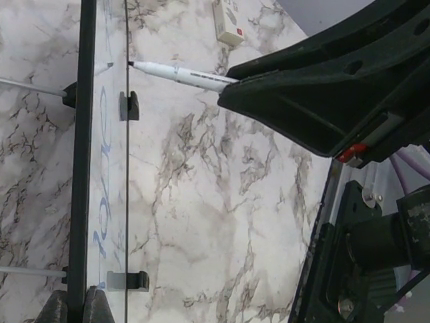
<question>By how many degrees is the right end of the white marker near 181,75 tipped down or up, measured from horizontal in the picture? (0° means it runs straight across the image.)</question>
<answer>13° down.</answer>
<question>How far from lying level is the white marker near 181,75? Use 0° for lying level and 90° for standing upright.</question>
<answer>26°.</answer>
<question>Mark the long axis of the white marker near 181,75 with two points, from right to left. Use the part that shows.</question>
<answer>235,87 and 129,63</answer>
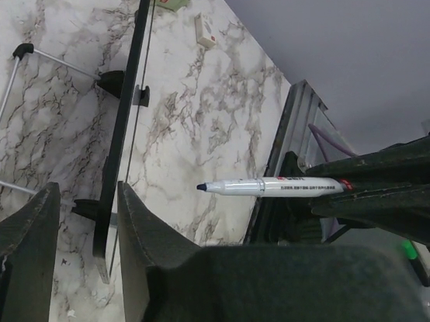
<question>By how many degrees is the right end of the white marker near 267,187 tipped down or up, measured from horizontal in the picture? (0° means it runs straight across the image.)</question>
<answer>1° up.</answer>
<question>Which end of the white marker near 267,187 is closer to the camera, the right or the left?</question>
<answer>Left.</answer>
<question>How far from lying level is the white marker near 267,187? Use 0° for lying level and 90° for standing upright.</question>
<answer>26°.</answer>
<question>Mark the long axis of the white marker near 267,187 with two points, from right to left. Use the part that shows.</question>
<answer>352,186 and 196,188</answer>
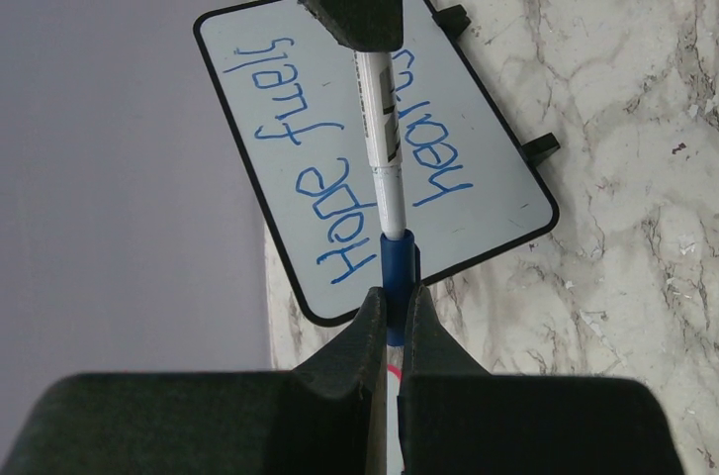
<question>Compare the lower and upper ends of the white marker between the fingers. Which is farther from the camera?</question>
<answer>Lower.</answer>
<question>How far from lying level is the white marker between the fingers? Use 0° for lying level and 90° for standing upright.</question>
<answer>18°.</answer>
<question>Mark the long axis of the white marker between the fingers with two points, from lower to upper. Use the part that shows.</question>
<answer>394,240 and 371,50</answer>
